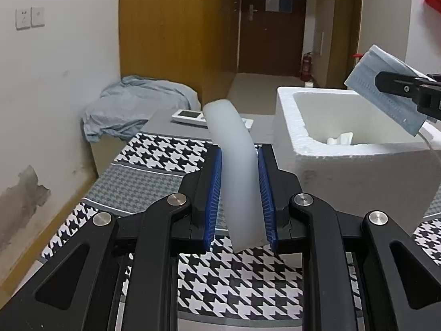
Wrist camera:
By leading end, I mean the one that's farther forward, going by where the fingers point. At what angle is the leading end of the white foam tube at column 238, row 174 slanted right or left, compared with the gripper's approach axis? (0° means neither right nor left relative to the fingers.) left by 11°
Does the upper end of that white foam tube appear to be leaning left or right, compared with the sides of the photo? left
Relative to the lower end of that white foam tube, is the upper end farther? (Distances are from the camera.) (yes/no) yes
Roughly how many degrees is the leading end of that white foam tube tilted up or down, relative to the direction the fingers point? up by 28°
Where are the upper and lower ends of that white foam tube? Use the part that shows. column 224, row 99 and column 253, row 249
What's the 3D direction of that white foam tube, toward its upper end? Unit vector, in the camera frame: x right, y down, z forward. x=-0.12, y=-0.86, z=0.49
